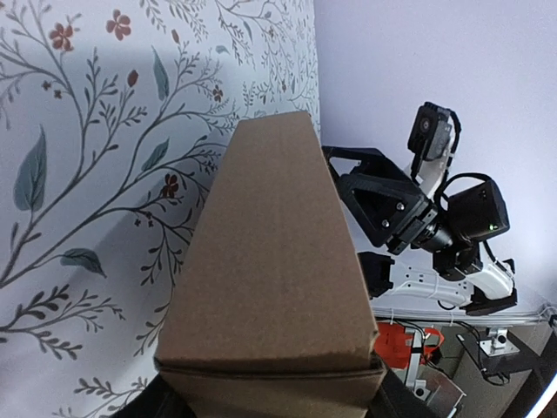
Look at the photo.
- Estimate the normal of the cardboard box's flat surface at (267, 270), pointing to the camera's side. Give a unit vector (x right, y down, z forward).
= [-0.10, -0.82, -0.57]
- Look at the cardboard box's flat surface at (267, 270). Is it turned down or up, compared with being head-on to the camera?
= up
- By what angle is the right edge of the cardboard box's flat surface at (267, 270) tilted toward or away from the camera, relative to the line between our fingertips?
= 6° toward
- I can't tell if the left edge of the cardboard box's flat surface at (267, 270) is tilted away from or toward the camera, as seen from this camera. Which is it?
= away
